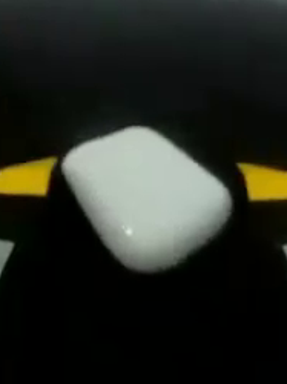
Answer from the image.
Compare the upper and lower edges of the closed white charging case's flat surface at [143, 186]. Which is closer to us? Lower.
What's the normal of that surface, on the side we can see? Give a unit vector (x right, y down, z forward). [-0.01, -0.57, -0.82]
